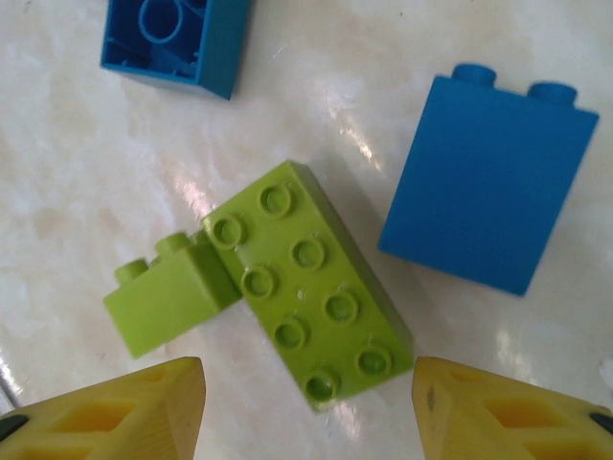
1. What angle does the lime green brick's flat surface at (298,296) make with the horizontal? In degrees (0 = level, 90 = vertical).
5°
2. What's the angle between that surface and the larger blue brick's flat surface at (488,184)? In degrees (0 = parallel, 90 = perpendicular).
6°
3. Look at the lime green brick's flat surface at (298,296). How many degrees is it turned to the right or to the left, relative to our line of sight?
to the left by 11°
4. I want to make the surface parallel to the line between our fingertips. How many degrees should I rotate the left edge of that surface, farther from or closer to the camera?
turn it closer to the camera by 10°
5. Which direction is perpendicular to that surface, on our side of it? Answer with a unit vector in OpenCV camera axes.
x=-0.17, y=0.07, z=-0.98
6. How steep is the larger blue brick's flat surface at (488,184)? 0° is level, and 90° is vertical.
1°
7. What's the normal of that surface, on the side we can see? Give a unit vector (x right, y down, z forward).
x=-0.26, y=0.10, z=-0.96
